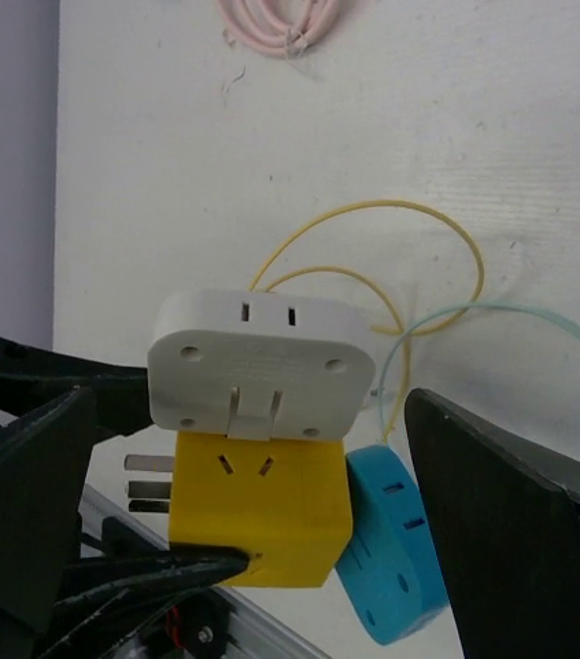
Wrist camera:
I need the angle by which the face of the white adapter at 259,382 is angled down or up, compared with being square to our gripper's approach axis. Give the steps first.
Normal (right, down, forward): (0.02, 0.74, -0.67)
Fingers: (-0.04, -0.76, 0.65)
Result: Up by 2°.

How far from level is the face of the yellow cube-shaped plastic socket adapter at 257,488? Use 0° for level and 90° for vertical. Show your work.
Normal (right, down, forward): (0.13, -0.60, -0.79)
Up: (-0.65, 0.05, -0.76)
Result: 61°.

